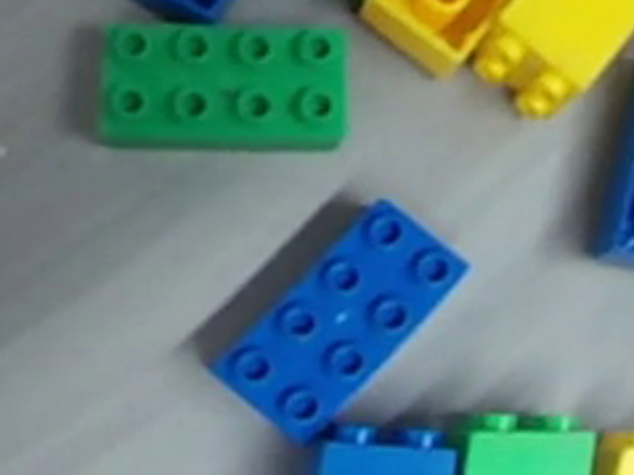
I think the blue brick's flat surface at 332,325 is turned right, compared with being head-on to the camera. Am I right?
Yes.
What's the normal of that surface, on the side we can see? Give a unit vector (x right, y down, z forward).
[0.13, -0.12, -0.98]
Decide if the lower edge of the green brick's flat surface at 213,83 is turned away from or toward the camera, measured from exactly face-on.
Toward.
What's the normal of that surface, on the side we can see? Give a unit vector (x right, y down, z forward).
[0.12, -0.09, -0.99]
